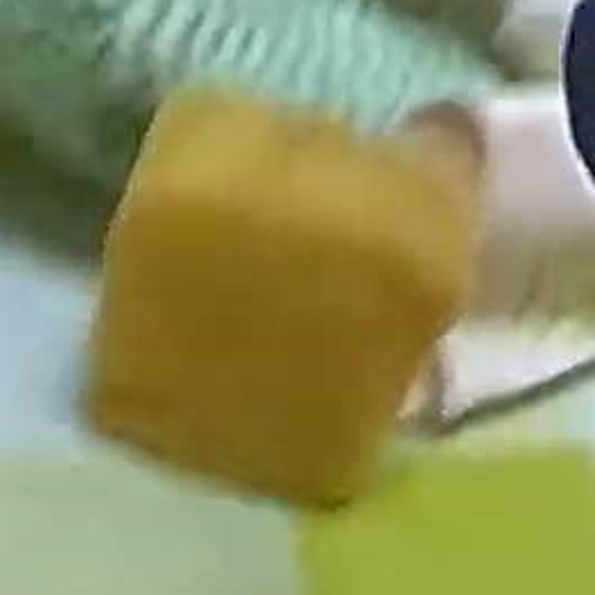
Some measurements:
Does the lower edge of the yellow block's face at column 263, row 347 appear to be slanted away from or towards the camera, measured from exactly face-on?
away
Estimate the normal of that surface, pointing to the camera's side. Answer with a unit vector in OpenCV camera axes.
(-0.22, 0.73, -0.64)
